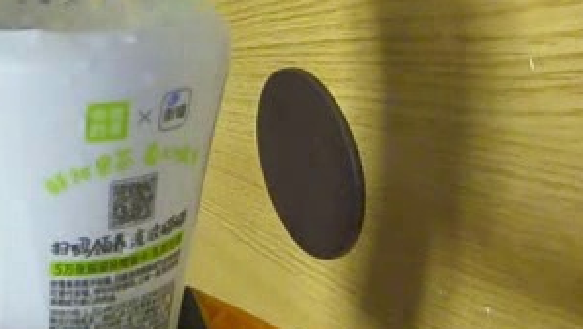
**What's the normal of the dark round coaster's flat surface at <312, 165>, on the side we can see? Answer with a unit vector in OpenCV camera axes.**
[-0.85, 0.24, -0.47]

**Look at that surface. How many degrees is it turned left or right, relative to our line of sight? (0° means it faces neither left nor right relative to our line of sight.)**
left by 59°

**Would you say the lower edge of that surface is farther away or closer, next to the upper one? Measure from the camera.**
farther away

